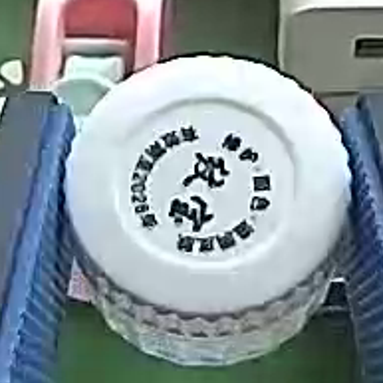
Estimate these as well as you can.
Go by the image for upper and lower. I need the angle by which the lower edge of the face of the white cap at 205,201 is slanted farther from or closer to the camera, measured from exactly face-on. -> 20 degrees closer
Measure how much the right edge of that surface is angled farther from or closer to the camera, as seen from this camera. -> 3 degrees closer
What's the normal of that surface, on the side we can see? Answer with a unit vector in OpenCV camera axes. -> x=-0.06, y=-0.35, z=-0.94
